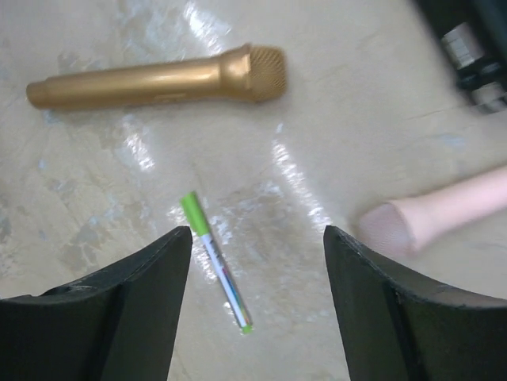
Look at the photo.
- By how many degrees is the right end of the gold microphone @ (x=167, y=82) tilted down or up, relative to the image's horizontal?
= 6° up
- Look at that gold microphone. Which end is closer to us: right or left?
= the right end
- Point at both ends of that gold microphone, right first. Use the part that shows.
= (x=285, y=70) and (x=28, y=98)
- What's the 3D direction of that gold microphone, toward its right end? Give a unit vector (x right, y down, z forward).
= (0.99, -0.06, -0.15)
